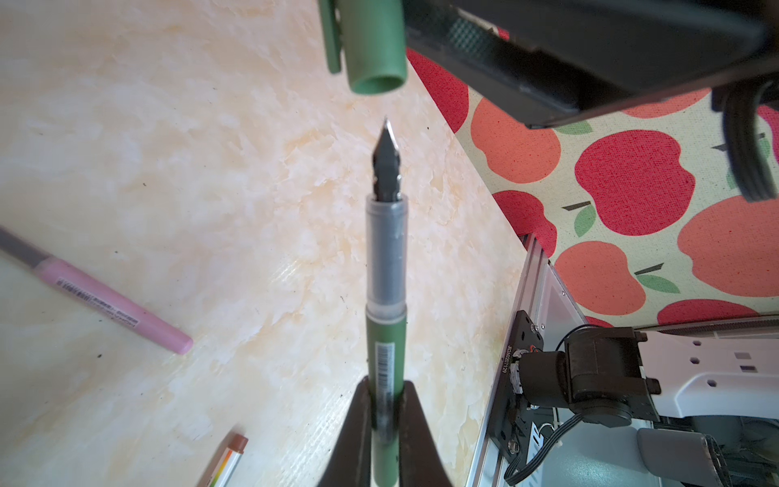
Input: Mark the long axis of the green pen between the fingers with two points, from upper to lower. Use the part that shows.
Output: (383, 119) and (387, 486)
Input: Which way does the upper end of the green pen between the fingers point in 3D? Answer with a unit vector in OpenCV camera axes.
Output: [0.00, -0.94, -0.35]
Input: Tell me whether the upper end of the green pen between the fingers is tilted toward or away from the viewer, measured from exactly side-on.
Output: Toward
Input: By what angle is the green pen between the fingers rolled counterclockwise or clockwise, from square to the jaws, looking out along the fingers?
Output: CCW by 1°
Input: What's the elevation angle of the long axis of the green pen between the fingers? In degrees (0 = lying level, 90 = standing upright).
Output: 33°
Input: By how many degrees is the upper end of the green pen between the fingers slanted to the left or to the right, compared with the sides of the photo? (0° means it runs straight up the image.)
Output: 0°
